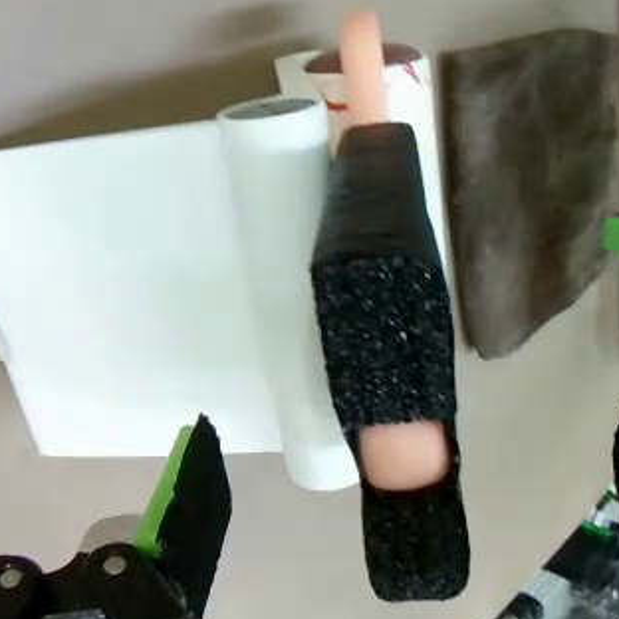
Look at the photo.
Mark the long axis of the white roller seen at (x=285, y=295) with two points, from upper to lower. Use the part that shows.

(x=260, y=98) and (x=314, y=492)

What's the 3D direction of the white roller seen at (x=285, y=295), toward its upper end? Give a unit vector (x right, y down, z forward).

(-0.11, -0.88, -0.45)

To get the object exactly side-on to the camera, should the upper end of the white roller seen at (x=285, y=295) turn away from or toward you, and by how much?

Turn it 28° away from me

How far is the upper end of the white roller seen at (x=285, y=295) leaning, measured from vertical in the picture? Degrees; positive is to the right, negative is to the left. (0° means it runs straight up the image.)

-8

